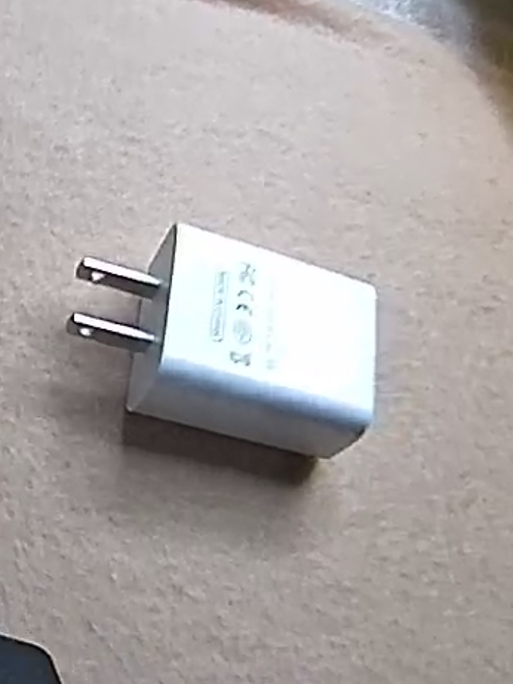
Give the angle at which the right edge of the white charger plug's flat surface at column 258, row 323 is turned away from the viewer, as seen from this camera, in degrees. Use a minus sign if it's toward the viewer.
27
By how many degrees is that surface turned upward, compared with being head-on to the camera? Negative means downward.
27
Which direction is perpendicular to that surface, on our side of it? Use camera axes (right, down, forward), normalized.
[0.41, -0.40, -0.82]
